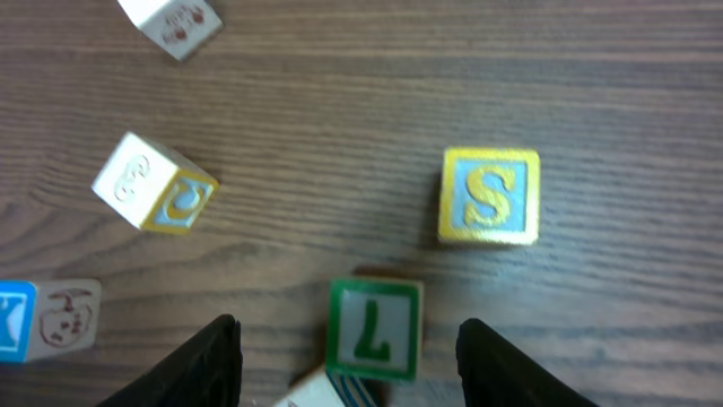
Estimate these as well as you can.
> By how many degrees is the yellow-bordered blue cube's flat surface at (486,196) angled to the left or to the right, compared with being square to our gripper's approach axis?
14° to the left
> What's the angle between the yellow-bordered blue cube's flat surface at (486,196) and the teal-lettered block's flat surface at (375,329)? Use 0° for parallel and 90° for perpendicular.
1°
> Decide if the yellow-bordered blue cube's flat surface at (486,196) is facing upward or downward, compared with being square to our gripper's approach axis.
upward
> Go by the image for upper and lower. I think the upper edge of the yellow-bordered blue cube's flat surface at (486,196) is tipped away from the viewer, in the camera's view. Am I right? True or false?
true
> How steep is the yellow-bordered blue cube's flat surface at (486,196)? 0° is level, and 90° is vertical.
1°
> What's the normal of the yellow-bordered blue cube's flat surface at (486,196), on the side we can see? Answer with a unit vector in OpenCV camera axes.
[-0.20, -0.15, -0.97]
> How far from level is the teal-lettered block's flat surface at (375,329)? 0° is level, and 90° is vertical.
1°
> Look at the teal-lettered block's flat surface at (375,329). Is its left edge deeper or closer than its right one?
deeper
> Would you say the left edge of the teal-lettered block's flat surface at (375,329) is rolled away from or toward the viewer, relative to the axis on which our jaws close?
away from the viewer
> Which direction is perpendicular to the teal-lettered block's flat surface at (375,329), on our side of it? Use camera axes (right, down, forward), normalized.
[-0.19, -0.17, -0.97]
